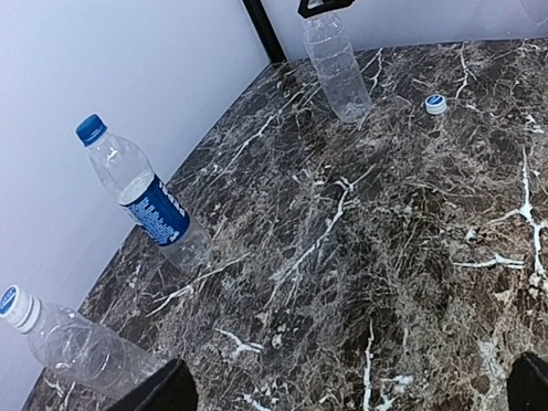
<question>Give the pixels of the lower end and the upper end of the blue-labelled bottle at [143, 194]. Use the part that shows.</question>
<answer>[206, 264] and [84, 120]</answer>
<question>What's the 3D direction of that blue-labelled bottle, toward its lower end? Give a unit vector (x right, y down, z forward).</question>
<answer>[0.48, 0.68, 0.55]</answer>
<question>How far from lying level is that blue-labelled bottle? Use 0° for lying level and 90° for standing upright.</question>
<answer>85 degrees</answer>
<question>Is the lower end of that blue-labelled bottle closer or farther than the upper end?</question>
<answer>farther</answer>
